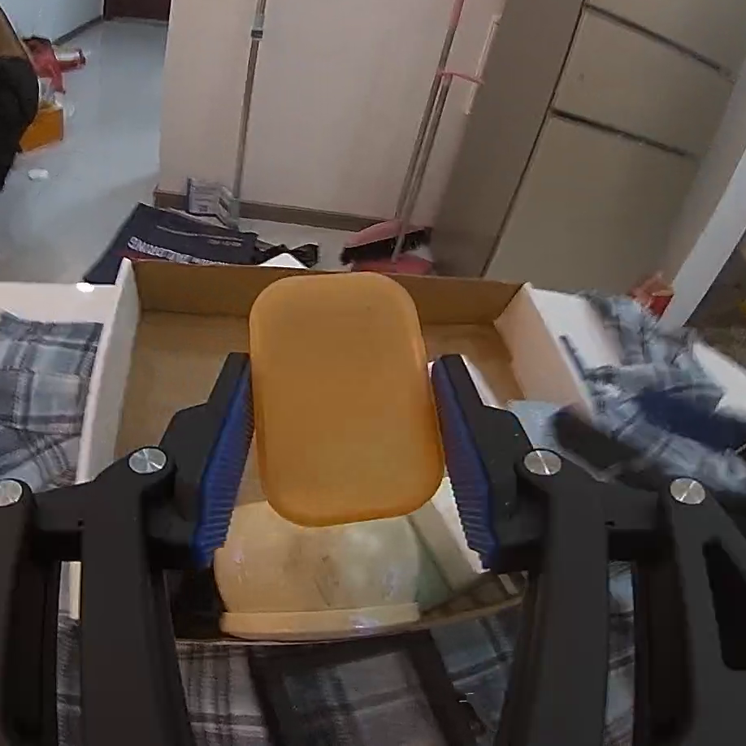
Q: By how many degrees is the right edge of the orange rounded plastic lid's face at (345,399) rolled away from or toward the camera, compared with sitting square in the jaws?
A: 3 deg away
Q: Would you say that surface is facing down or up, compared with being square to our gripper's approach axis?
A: up
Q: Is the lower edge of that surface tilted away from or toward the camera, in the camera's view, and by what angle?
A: 7 deg toward
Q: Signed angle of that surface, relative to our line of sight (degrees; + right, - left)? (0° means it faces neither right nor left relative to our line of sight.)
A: 4
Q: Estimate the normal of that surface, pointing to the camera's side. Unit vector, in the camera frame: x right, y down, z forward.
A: [0.13, -0.18, -0.98]
